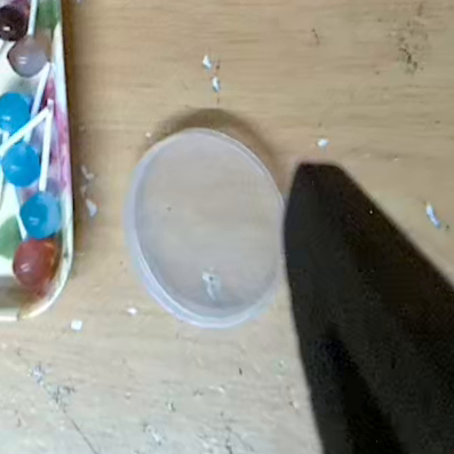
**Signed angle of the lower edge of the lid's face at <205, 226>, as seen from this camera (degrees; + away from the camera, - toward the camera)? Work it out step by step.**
Normal (right, down, forward): (-0.15, 0.12, -0.98)
Result: 7

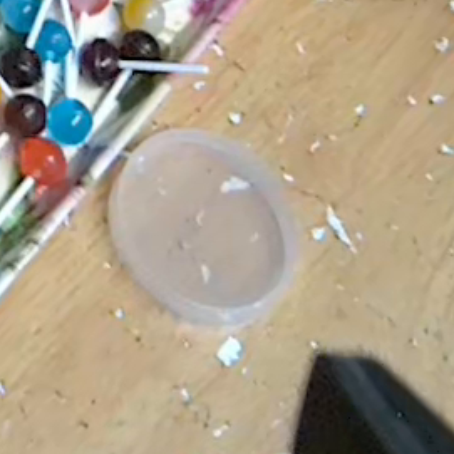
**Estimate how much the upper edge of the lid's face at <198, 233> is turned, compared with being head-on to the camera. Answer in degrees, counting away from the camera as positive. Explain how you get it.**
Normal (right, down, forward): (0.38, -0.36, -0.85)
Result: 22

